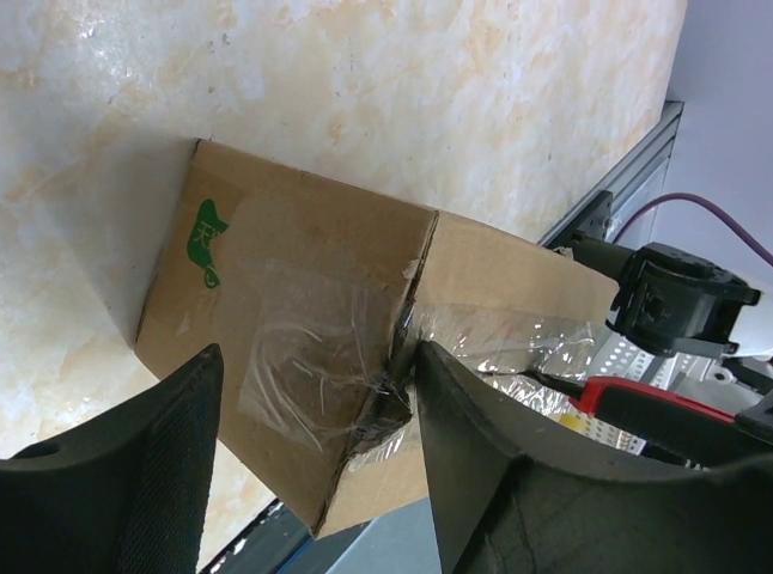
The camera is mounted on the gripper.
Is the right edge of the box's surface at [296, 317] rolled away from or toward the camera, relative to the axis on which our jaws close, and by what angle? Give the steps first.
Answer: Normal (right, down, forward): (-0.58, -0.13, -0.80)
Line between the fingertips: (0.99, 0.00, 0.13)
Result: toward the camera by 43 degrees
